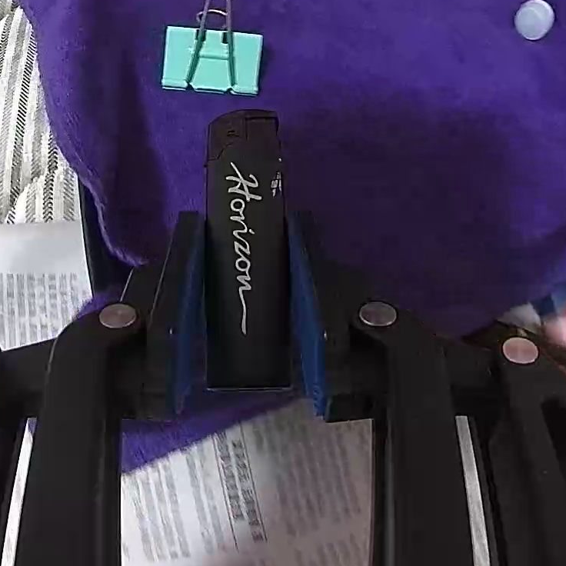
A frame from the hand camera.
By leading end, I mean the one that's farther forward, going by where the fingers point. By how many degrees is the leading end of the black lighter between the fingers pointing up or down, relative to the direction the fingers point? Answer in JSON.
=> {"direction": "up", "degrees": 42}
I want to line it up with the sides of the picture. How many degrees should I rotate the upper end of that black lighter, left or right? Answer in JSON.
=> {"turn": "none", "degrees": 0}
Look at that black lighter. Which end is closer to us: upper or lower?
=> lower
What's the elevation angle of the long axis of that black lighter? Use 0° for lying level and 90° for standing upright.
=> 4°
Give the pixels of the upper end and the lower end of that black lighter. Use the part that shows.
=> column 246, row 110 and column 248, row 392
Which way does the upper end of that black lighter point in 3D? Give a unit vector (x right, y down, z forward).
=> [-0.03, -0.98, 0.18]
